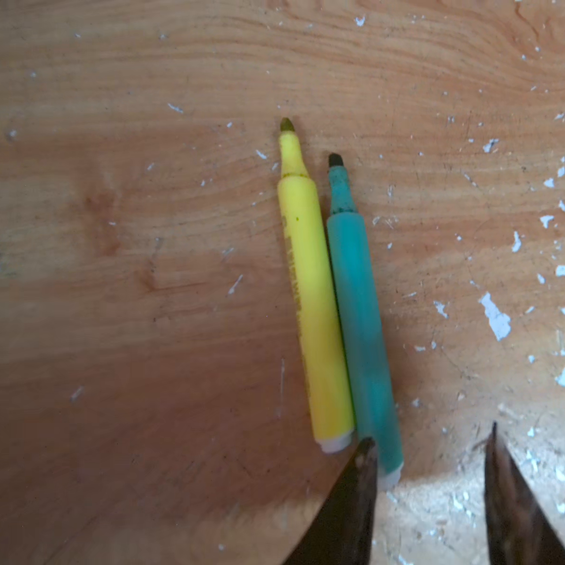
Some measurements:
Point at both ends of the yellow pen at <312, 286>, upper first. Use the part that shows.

<288, 118> and <336, 451>

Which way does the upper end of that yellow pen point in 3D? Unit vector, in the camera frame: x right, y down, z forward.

[-0.14, -0.98, 0.13]

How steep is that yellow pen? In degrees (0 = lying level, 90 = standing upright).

0°

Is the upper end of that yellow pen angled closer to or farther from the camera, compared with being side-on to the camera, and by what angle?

farther from the camera by 7°

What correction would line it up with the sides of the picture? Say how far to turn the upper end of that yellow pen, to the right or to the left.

turn it to the right by 8°

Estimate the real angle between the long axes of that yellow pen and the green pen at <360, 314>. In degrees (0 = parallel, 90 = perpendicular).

1°

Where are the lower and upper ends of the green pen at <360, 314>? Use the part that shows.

<389, 488> and <334, 153>

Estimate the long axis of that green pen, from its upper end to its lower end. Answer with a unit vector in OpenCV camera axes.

[0.14, 0.98, -0.13]

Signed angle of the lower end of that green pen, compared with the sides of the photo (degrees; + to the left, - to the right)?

-9

